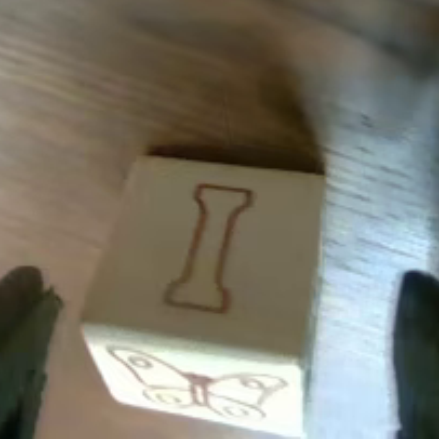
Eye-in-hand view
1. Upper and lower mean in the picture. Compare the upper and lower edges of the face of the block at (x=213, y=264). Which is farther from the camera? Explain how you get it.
Normal (right, down, forward): [-0.06, -0.55, -0.83]
Result: the upper edge
